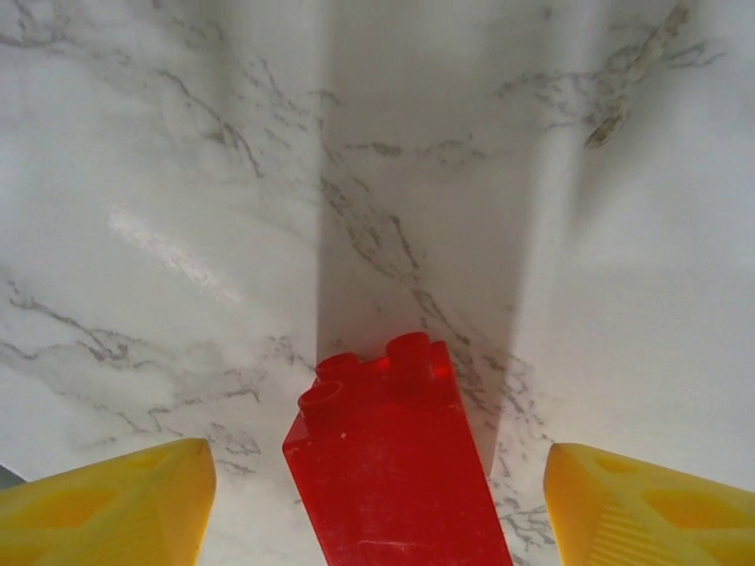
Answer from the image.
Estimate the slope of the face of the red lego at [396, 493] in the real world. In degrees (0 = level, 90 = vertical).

2 degrees.

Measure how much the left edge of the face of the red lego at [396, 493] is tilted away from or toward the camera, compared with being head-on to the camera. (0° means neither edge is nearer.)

4 degrees away.

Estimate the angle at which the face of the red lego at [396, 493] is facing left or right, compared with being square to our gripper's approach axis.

4 degrees left.

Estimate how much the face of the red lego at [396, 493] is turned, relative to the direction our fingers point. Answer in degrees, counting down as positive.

-13

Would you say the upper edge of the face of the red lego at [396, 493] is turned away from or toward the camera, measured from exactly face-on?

Toward.

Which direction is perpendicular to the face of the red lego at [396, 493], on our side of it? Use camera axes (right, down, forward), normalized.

x=-0.09, y=0.18, z=-0.98

